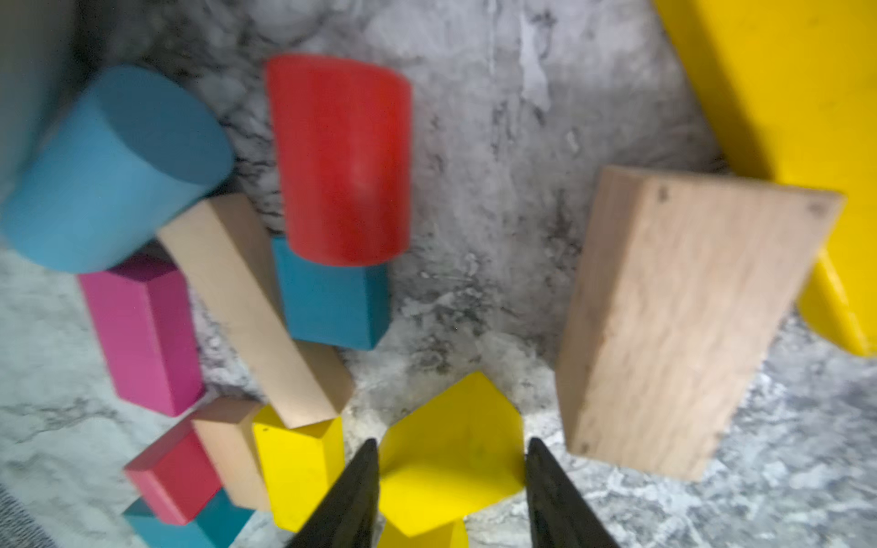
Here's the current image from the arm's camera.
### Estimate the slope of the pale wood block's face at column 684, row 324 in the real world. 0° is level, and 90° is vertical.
1°

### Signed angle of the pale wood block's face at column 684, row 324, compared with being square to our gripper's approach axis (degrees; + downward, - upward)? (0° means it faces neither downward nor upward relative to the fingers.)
-3

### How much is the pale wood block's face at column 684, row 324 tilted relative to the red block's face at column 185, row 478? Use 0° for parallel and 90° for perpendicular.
82°

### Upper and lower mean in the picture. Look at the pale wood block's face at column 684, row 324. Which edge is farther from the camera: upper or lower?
lower

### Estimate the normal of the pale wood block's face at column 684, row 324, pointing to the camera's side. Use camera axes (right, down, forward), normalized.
(-0.20, 0.38, -0.90)

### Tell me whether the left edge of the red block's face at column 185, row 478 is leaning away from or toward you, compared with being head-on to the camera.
toward

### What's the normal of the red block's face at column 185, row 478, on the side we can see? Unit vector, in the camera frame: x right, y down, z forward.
(0.93, -0.04, -0.37)

